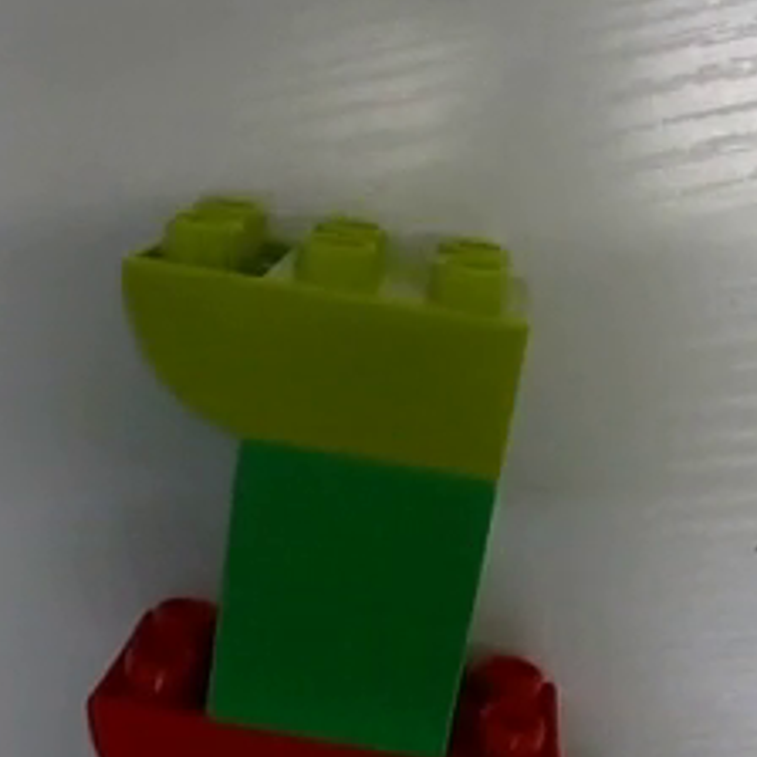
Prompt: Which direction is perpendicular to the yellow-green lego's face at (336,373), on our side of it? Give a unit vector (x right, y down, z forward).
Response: [-0.09, 0.25, -0.96]

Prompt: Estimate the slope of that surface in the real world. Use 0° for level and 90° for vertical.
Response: 2 degrees

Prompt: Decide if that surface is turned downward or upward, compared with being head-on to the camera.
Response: downward

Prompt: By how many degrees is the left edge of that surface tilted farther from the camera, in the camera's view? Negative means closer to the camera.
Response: 7

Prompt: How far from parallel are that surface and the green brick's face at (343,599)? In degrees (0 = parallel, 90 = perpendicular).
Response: 1 degree

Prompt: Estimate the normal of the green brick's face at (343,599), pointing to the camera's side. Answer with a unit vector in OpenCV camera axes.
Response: [-0.10, 0.24, -0.97]

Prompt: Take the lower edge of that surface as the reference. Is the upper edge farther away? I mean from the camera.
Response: no

